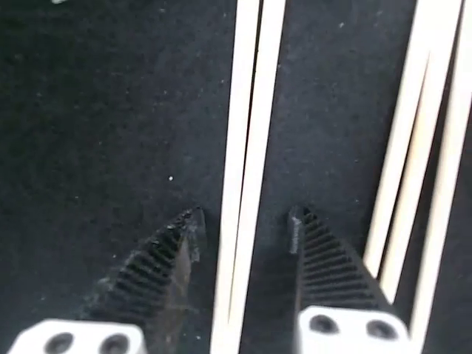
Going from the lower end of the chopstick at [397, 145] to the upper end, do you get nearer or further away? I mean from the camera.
Nearer.

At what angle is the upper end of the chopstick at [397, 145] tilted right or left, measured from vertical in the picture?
Right by 12 degrees.

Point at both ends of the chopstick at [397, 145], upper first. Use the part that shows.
[427, 0] and [369, 275]

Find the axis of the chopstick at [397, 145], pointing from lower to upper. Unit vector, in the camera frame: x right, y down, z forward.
x=0.04, y=-0.93, z=-0.36

